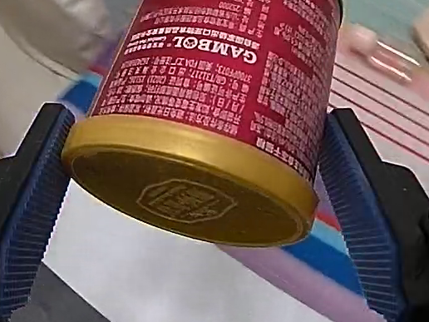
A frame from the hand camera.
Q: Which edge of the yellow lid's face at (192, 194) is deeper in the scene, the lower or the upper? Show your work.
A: Normal (right, down, forward): (-0.24, 0.89, -0.39)
Result: the lower edge
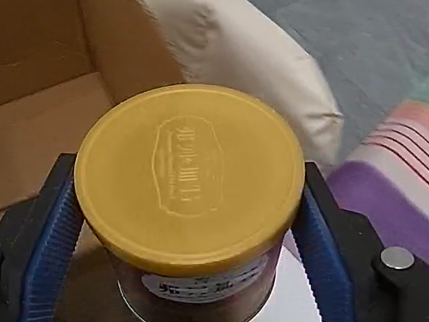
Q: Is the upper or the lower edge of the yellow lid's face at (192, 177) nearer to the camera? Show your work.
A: Normal (right, down, forward): (0.04, -0.61, -0.79)
Result: the lower edge
